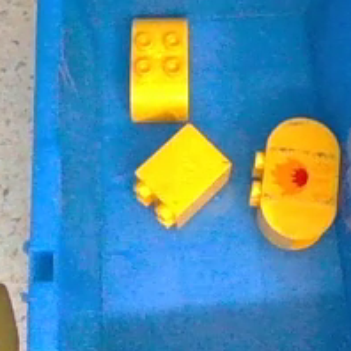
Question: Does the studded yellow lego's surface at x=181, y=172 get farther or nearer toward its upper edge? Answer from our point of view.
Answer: farther

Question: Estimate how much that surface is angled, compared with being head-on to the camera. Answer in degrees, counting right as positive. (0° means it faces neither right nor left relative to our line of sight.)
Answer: -1

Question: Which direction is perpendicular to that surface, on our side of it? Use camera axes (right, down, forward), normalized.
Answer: (-0.03, -0.24, -0.97)

